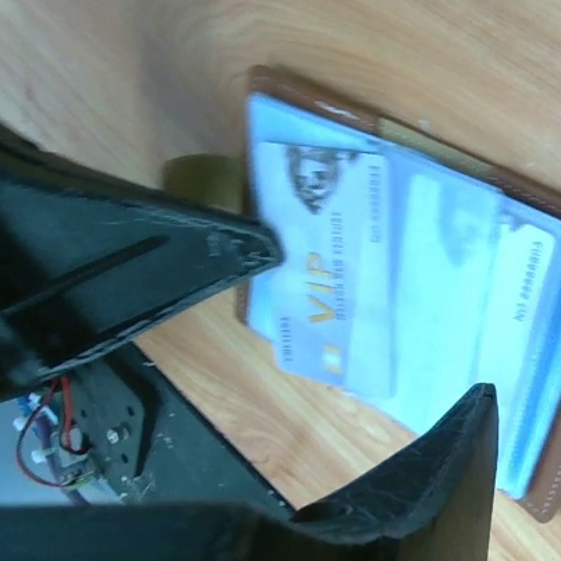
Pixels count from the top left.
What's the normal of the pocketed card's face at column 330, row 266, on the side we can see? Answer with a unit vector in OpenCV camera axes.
x=-0.71, y=0.26, z=-0.65
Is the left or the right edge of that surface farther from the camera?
Left
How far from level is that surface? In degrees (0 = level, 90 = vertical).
6°
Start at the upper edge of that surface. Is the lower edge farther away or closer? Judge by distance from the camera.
Farther away
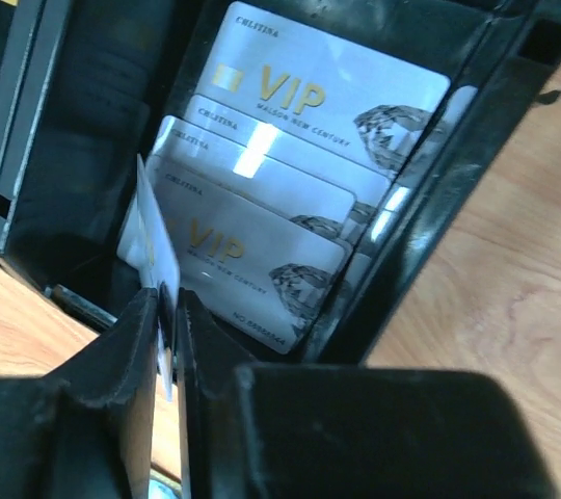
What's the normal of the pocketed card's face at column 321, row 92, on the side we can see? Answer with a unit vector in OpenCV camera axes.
x=-0.18, y=0.15, z=-0.97
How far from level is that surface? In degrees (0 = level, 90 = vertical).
4°
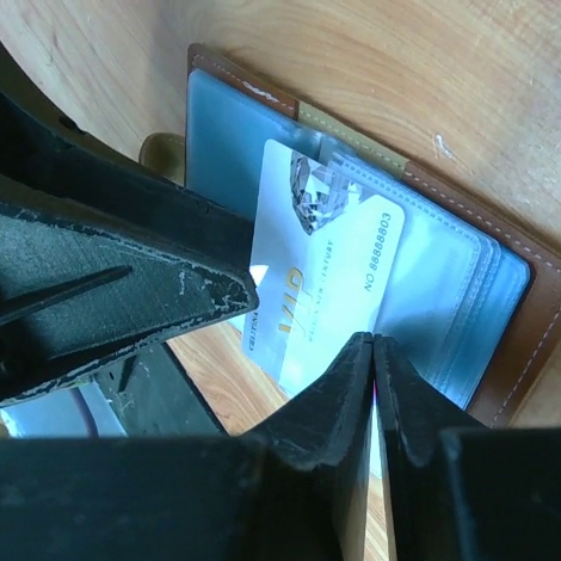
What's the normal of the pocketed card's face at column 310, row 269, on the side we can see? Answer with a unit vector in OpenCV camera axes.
x=-0.70, y=0.28, z=-0.65
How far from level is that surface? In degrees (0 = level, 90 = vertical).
6°
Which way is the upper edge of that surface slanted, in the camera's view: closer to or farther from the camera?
Closer
